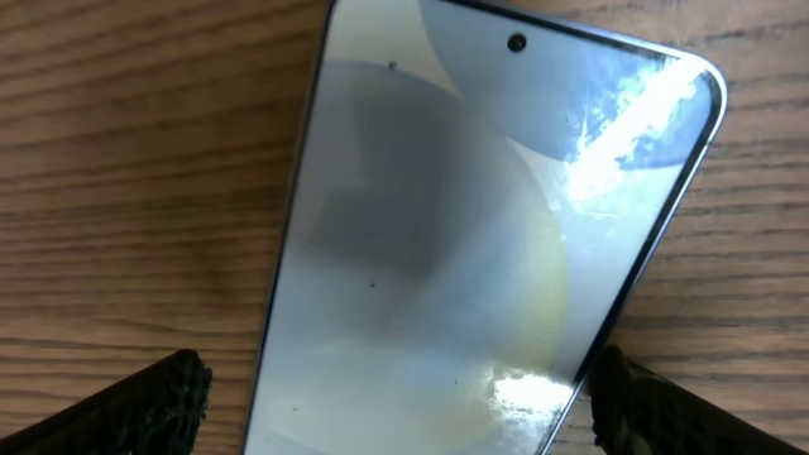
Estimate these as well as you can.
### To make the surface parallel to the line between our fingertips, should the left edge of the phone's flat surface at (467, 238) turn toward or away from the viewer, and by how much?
Turn it 11 degrees toward the viewer.

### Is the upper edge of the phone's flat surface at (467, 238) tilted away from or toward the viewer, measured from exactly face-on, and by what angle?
18 degrees toward.

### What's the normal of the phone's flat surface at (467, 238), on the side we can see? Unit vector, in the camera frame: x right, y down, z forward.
x=-0.20, y=0.28, z=-0.94

